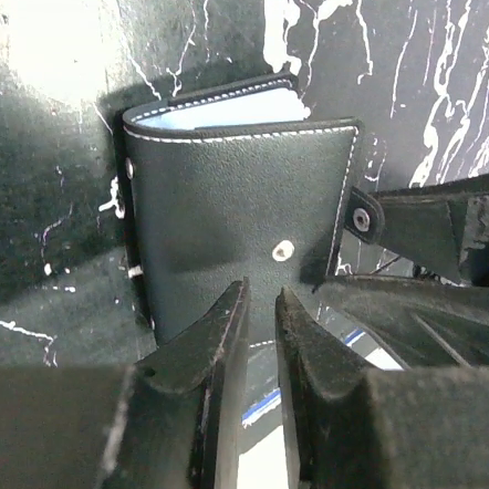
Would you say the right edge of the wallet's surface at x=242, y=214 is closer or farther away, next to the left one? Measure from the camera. Farther away
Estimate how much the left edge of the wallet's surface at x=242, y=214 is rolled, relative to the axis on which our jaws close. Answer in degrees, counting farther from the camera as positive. -18
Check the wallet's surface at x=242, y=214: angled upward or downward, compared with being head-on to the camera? Down
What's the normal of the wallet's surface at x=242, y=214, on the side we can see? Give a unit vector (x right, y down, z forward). (0.26, 0.62, -0.74)
